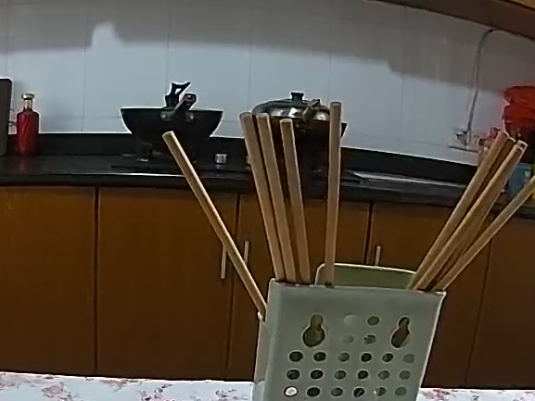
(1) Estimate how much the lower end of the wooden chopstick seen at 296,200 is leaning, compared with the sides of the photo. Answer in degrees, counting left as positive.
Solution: -7
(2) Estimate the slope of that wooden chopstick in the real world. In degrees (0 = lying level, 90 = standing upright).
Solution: 63 degrees
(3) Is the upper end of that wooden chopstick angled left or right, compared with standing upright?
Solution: left
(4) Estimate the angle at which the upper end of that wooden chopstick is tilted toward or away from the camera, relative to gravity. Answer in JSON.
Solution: {"direction": "toward", "degrees": 25}
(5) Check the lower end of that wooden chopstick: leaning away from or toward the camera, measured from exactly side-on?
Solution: away
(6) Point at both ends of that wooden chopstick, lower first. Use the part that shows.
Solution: 306,283 and 285,118
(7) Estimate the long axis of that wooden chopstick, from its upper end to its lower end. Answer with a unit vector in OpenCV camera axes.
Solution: x=0.13, y=0.86, z=0.49
